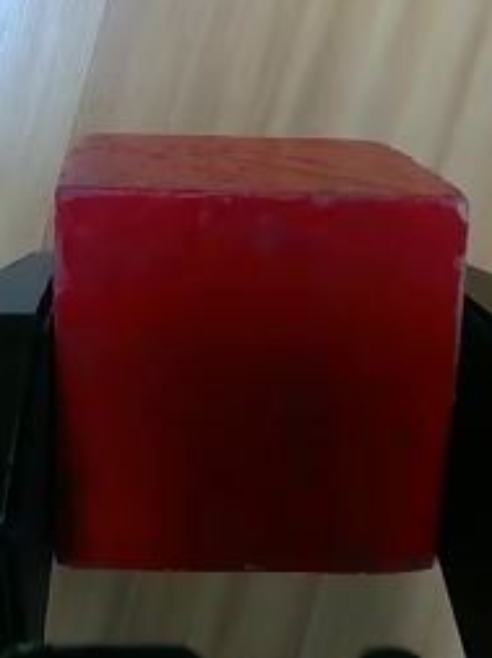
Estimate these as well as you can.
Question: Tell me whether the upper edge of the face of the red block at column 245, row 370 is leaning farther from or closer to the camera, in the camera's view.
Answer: closer

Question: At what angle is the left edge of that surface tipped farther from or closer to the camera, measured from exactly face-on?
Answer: closer by 4 degrees

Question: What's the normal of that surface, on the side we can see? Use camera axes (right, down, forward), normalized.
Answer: x=0.07, y=0.31, z=-0.95

